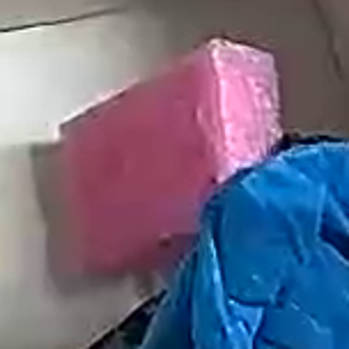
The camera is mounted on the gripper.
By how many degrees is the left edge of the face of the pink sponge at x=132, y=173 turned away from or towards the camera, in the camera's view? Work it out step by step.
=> Normal (right, down, forward): [-0.75, 0.04, -0.66]
Result: Away by 50 degrees.
